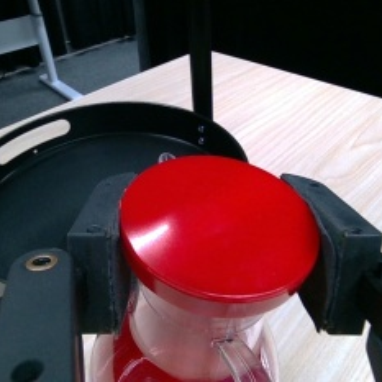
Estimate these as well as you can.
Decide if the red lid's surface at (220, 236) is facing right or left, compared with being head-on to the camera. Right.
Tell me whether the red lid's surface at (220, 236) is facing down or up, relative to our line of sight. Up.
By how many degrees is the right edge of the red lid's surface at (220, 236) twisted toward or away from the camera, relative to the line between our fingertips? 4 degrees away from the camera.
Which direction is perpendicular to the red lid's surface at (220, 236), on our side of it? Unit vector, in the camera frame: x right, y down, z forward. x=0.09, y=-0.75, z=-0.66
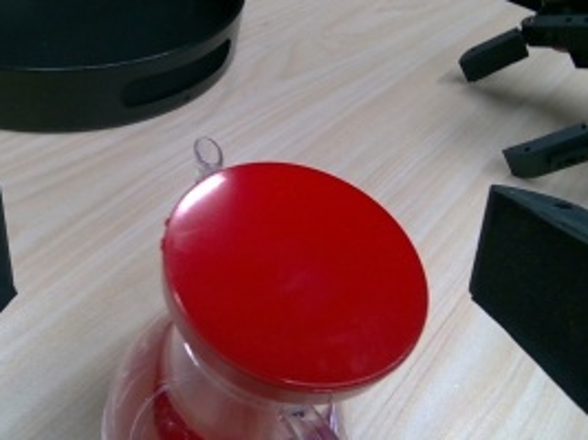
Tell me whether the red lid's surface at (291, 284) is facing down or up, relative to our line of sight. Up.
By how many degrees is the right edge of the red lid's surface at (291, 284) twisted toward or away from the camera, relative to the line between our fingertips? 4 degrees away from the camera.
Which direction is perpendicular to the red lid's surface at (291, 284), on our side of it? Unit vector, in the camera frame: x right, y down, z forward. x=0.23, y=-0.58, z=-0.78
